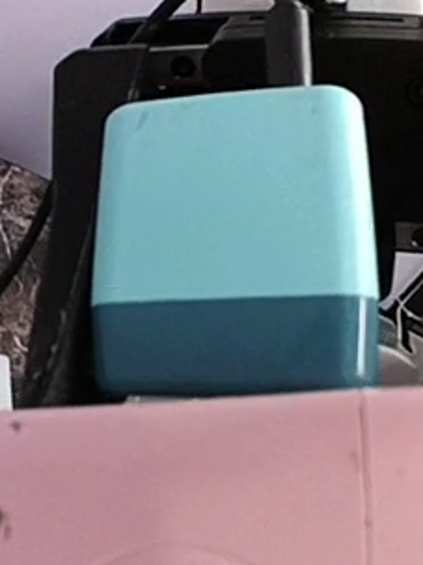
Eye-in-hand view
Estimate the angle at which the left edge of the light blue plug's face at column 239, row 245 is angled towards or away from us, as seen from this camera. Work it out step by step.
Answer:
Normal (right, down, forward): x=-0.23, y=-0.26, z=-0.94
Result: 12 degrees away.
